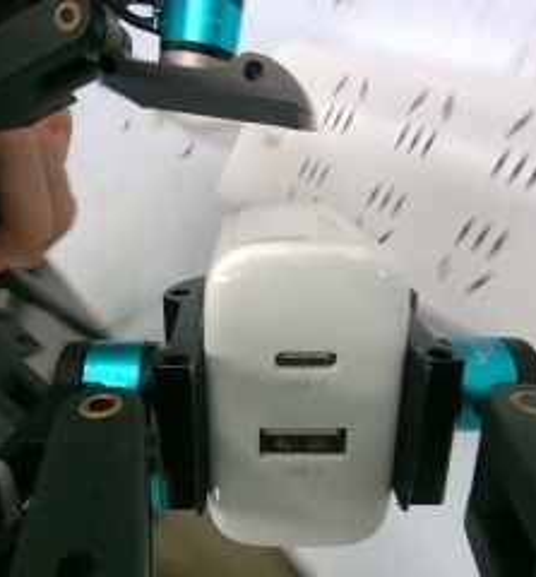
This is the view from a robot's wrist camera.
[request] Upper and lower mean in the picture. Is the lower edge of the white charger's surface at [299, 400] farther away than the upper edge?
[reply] Yes.
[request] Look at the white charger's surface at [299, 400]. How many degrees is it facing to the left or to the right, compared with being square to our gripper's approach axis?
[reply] Left by 3 deg.
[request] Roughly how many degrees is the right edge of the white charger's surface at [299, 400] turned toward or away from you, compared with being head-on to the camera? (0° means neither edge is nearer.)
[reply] Away by 5 deg.
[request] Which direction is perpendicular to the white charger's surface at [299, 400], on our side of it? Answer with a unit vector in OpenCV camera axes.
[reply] (0.02, 0.22, -0.98)
